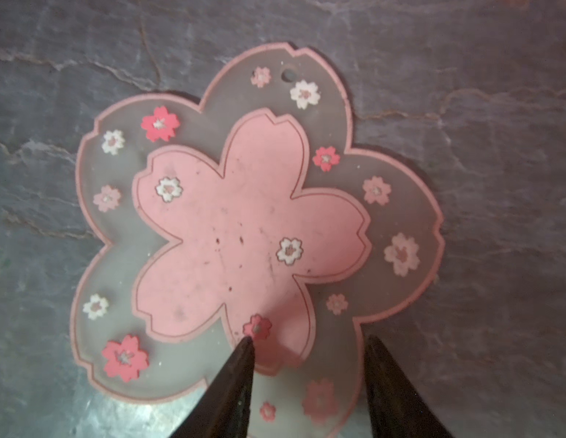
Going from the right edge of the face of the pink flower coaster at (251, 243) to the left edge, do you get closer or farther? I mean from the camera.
Farther
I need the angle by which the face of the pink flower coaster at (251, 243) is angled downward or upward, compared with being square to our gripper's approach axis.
31° upward
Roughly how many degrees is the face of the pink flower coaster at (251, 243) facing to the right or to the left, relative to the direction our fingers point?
2° to the left
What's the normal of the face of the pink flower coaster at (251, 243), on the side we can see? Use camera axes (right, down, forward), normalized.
(-0.12, -0.06, -0.99)
